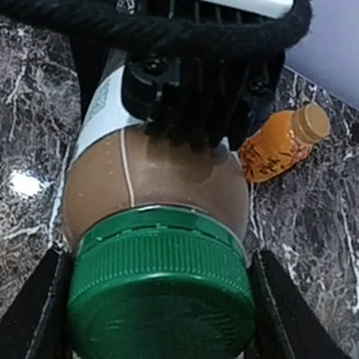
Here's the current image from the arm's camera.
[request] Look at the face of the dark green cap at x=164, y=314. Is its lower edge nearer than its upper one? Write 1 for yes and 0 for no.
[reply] 0
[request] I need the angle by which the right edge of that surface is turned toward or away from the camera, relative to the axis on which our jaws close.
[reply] away by 5°
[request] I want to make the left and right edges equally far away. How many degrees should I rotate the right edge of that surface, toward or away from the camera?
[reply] turn it toward the camera by 7°
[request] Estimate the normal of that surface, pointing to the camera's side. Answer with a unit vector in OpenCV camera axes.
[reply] [0.13, 0.39, -0.91]
